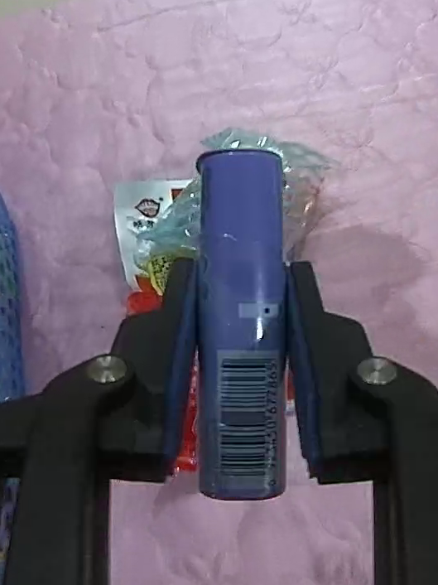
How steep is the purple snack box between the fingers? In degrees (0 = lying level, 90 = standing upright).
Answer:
21°.
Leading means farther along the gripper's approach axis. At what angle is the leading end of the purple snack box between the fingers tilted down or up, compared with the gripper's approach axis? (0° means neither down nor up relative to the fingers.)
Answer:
Up by 56°.
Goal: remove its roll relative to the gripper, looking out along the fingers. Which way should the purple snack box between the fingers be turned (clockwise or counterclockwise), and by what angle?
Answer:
Turn it clockwise by 3°.
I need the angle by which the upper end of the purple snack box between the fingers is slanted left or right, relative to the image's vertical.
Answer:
Left by 3°.
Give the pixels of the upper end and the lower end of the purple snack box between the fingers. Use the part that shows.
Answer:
(234, 149) and (251, 500)
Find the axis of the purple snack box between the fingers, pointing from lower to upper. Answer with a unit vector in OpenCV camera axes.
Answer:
(-0.04, -1.00, 0.02)
